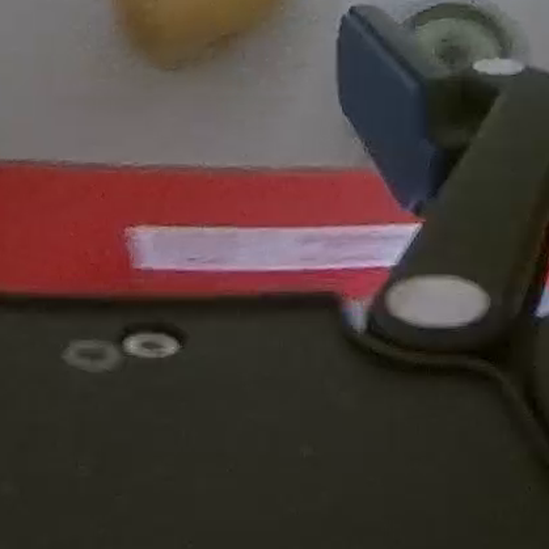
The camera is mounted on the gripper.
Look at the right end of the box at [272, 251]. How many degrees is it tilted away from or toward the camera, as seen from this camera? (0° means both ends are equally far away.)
1° away from the camera.
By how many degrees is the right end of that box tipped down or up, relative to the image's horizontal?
1° up.
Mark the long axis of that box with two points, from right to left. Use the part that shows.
[418, 244] and [124, 251]
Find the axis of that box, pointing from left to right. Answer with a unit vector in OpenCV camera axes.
x=1.00, y=-0.01, z=0.02
